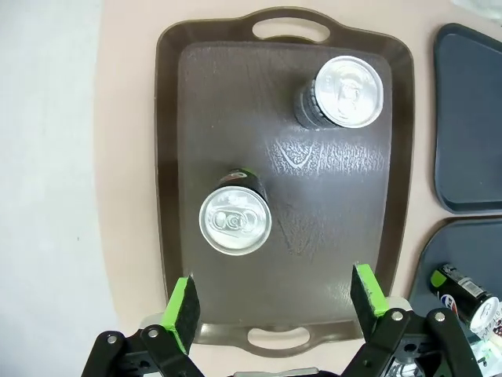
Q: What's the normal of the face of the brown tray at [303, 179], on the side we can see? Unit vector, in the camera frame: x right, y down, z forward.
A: [0.01, 0.20, -0.98]
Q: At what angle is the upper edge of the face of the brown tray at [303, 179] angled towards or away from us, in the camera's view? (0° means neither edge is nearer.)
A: Towards by 10°
